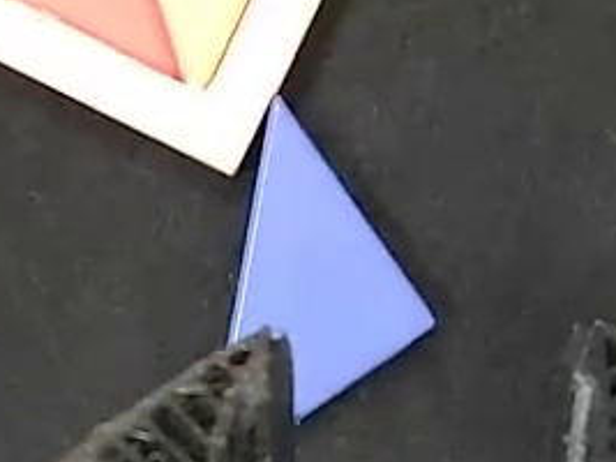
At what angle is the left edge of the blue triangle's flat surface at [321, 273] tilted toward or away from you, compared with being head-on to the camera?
3° toward.

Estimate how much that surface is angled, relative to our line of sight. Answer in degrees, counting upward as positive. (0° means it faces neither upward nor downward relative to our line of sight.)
-7

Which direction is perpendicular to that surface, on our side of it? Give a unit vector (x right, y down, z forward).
x=0.04, y=0.07, z=-1.00

